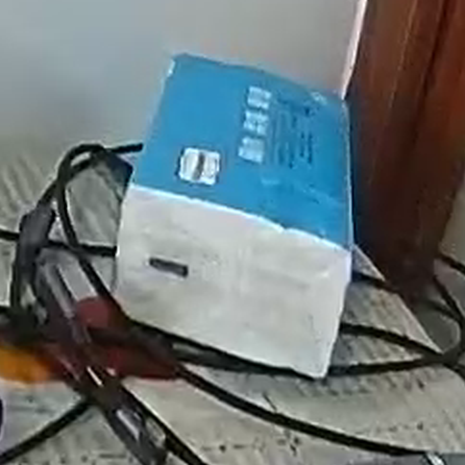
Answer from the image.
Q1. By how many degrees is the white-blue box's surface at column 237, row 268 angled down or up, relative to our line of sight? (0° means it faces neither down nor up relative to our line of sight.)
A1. 26 deg down.

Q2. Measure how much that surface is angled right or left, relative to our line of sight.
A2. 6 deg left.

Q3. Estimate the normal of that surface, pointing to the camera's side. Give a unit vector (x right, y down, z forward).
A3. x=-0.10, y=0.41, z=-0.91

